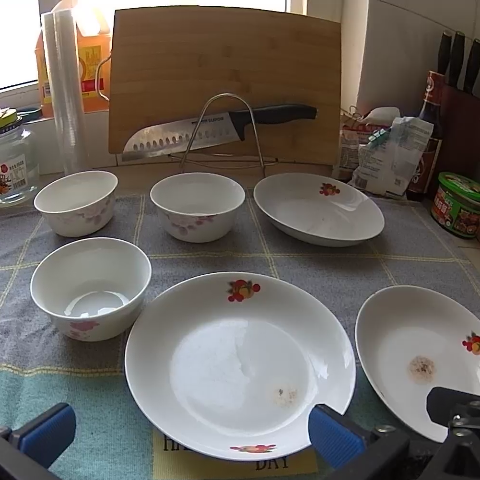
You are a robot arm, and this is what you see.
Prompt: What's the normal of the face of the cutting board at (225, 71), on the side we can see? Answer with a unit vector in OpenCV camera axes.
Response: (0.08, 0.23, -0.97)

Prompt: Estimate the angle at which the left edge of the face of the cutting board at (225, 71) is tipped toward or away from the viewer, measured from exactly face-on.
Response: 2° toward the viewer.

